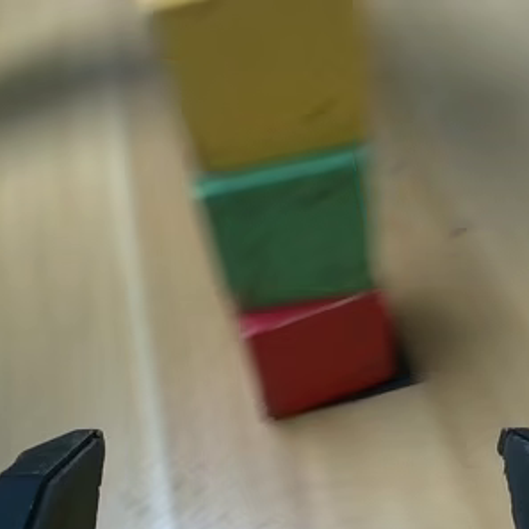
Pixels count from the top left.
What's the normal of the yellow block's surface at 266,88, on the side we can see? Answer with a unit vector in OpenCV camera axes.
(0.11, 0.55, -0.83)
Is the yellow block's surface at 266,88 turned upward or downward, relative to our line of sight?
Down.
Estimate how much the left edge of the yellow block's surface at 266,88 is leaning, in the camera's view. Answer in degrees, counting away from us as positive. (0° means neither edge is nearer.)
-7
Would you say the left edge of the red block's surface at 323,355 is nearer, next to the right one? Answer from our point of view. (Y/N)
Y
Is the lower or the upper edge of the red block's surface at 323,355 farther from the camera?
Lower.
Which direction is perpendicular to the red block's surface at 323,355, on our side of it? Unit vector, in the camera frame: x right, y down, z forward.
(0.27, 0.57, -0.77)
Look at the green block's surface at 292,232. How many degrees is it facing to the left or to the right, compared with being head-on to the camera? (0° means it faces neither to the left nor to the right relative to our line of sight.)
10° right.
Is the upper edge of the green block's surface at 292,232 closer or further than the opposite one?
Closer.
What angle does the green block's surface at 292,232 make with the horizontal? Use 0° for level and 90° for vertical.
90°.
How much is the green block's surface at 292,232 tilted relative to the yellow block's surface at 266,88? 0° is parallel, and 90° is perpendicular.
8°.
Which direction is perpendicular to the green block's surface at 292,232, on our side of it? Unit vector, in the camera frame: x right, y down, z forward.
(0.11, 0.65, -0.75)
